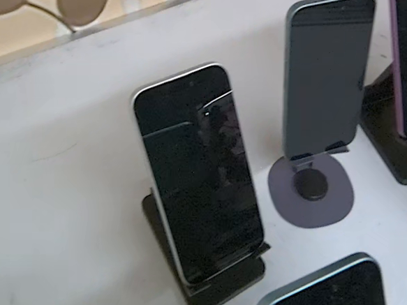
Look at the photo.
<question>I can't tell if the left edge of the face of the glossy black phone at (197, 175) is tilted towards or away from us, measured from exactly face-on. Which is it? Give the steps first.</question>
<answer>Normal (right, down, forward): [0.38, 0.31, -0.87]
Result: Towards</answer>
